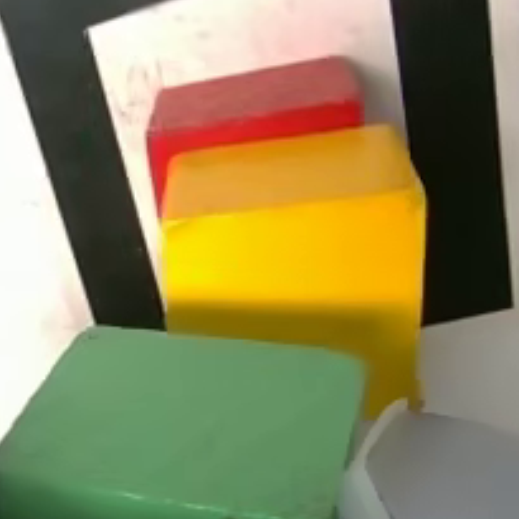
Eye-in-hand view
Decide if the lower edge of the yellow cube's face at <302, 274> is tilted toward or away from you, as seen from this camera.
away

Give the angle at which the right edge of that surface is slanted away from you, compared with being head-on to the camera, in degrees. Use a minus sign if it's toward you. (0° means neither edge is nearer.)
-4

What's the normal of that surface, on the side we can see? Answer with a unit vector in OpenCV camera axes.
(-0.10, 0.26, -0.96)

